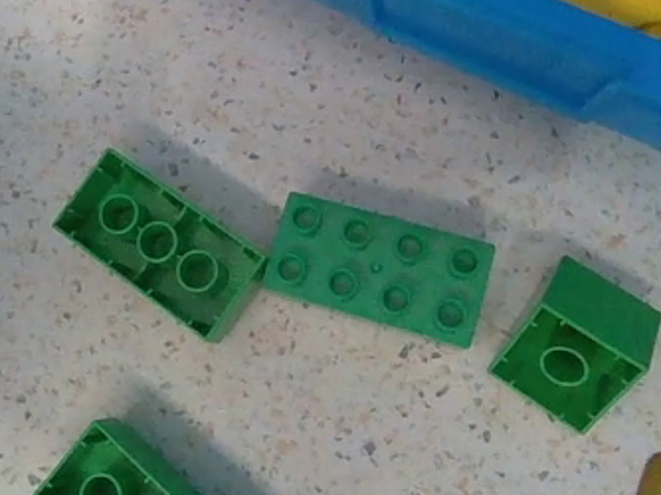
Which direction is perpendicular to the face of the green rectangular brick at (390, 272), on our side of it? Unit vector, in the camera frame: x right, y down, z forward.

[-0.07, -0.17, -0.98]

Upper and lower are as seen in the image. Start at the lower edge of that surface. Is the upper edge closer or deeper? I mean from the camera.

deeper

